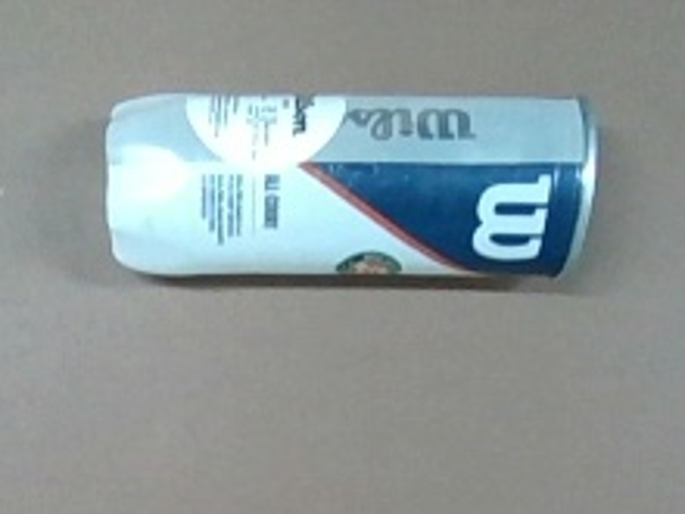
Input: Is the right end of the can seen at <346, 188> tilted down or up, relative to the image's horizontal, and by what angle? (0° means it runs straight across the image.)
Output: 1° down
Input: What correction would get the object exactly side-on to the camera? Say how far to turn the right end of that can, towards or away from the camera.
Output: turn it 3° towards the camera
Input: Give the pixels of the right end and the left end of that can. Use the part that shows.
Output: <593, 190> and <106, 186>
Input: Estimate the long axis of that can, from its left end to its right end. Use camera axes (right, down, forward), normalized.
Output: [1.00, 0.03, 0.05]
